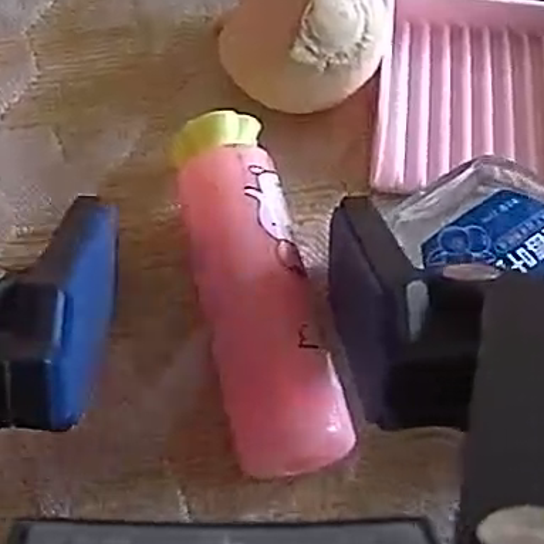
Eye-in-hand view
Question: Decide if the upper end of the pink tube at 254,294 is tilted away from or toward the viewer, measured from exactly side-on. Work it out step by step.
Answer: Ends: upper 208,112; lower 301,476
Axis, lower to upper (right, down, forward): x=-0.23, y=-0.88, z=0.42
Result: away from the viewer

